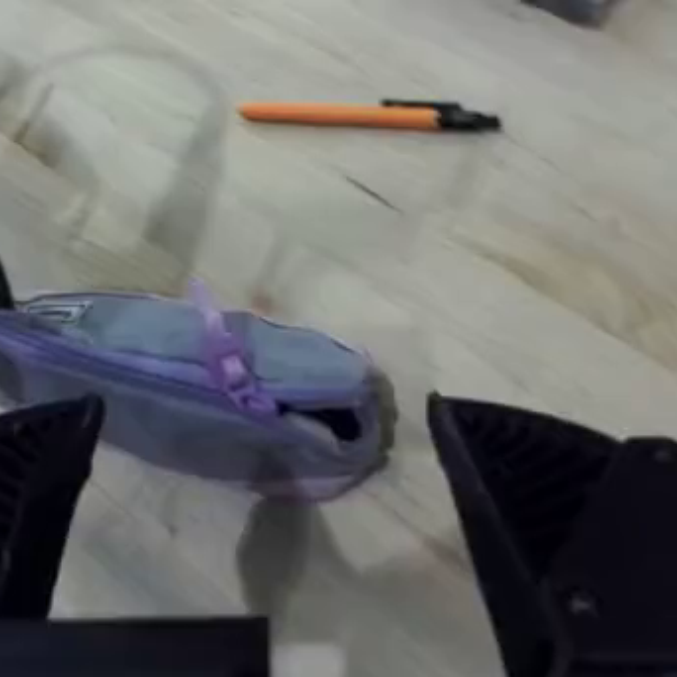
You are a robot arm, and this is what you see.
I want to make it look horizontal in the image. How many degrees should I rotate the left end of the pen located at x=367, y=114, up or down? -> Turn it 1 degree down
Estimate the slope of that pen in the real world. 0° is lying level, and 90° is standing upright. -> 2 degrees
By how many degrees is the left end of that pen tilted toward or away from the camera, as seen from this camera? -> 10 degrees away from the camera
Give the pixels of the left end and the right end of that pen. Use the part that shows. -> x=240, y=112 and x=501, y=117
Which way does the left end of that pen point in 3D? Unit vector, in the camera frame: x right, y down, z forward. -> x=-0.98, y=-0.11, z=0.18
